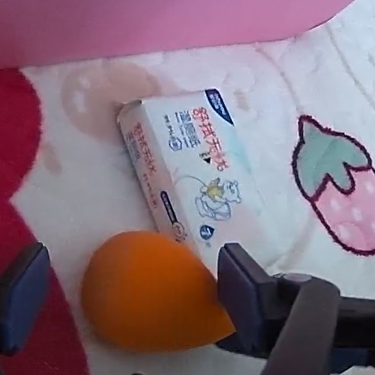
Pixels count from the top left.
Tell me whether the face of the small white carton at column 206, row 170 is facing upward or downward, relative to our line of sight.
up

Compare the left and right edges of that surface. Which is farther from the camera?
right

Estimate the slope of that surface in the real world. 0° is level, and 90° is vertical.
4°

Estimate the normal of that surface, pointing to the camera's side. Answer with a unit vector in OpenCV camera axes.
(0.50, -0.32, -0.80)

